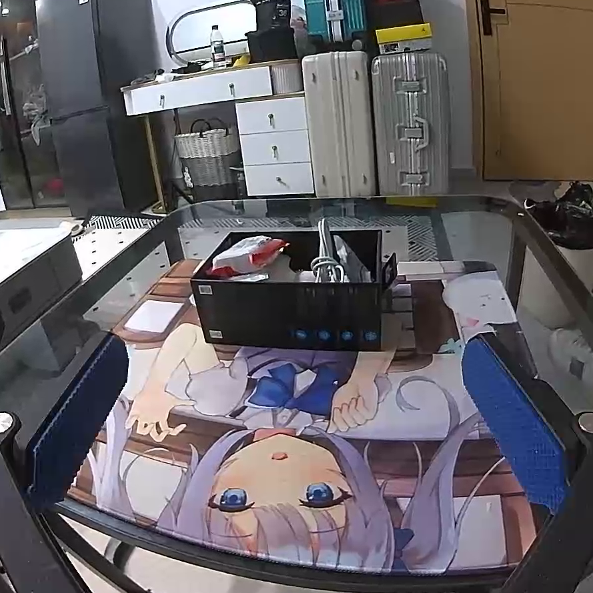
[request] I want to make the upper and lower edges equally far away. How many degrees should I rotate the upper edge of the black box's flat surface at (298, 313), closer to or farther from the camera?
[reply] turn it farther from the camera by 34°
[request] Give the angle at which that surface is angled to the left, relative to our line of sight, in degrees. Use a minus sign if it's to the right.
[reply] 13
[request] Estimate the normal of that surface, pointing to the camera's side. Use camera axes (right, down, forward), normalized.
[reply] x=-0.20, y=0.51, z=-0.84
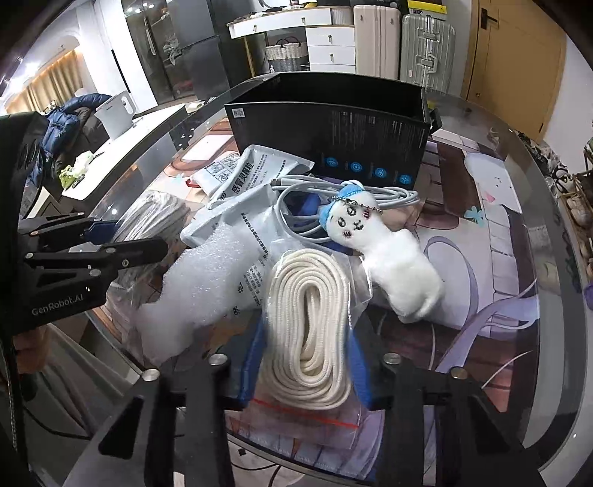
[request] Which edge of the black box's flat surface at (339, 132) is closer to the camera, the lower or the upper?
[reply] the upper edge
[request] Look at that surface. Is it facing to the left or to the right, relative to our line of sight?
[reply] to the left
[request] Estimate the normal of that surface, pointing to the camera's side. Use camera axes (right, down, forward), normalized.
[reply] x=-0.38, y=0.78, z=-0.50
